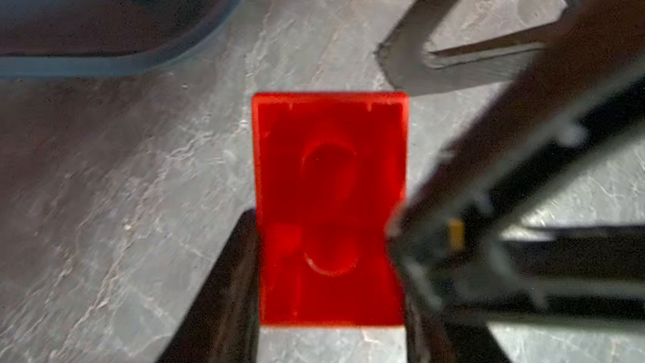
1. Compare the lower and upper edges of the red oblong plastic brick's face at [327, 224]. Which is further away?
The lower edge.
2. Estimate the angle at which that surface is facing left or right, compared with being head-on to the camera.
Left by 1 deg.
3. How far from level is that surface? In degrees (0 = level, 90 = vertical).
22 deg.
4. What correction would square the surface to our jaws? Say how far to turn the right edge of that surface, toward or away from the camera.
Turn it away from the camera by 2 deg.
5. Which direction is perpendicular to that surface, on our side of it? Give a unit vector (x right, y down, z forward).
[-0.03, 0.44, -0.90]
